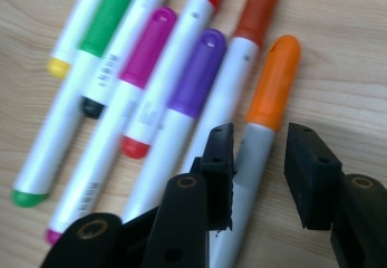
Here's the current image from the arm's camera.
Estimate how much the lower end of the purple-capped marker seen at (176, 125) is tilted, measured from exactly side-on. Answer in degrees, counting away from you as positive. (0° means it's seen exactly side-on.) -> 1
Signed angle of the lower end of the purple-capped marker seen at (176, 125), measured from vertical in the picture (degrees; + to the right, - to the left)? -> -24
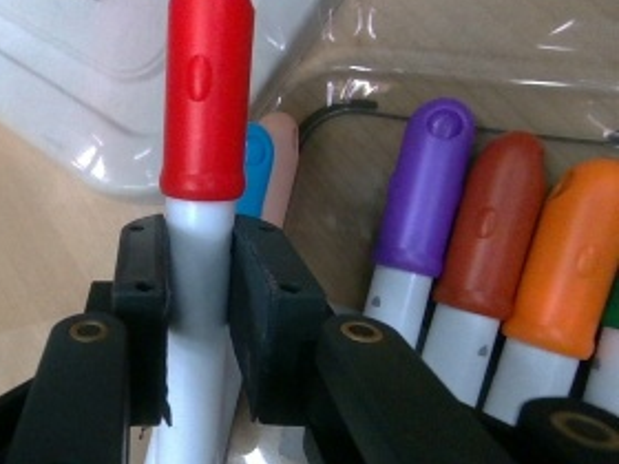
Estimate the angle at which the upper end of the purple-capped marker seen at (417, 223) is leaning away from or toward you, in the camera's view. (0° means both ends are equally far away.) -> 6 degrees away from me
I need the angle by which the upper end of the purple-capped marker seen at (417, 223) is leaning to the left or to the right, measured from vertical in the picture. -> 15 degrees to the right
